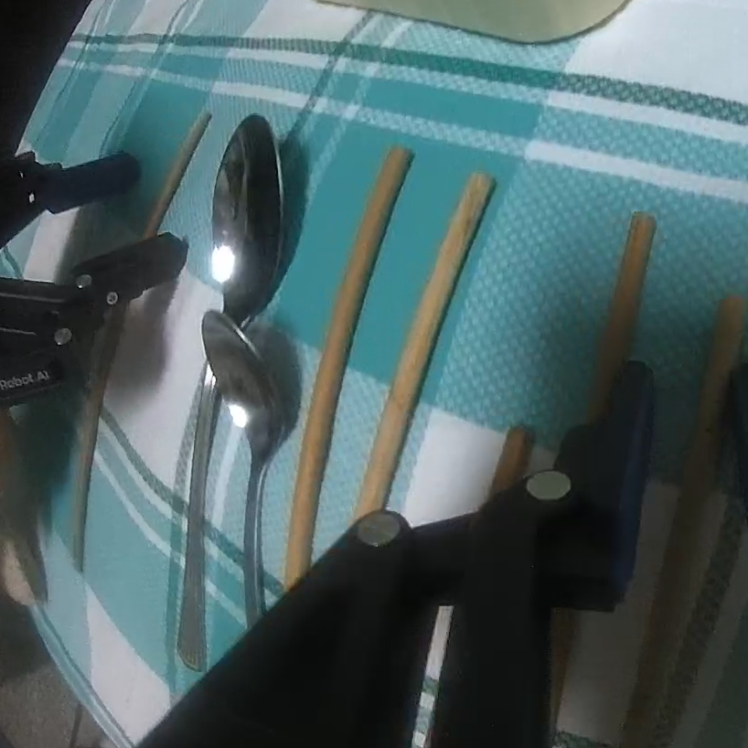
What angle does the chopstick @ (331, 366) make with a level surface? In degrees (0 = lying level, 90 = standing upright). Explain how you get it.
Ends: lower (295, 591); upper (403, 147)
Axis, upper to lower (right, down, forward): (-0.28, 0.96, 0.08)
Up: (-0.57, -0.10, -0.81)
Result: 0°.

